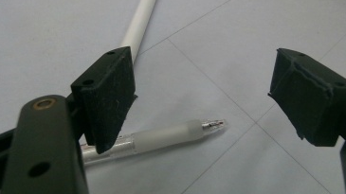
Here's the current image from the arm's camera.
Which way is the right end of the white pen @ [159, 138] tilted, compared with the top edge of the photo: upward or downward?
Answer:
Up
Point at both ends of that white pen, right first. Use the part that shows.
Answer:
[226, 121] and [82, 157]
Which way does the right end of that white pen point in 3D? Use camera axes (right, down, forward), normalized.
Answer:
(0.97, -0.22, 0.02)
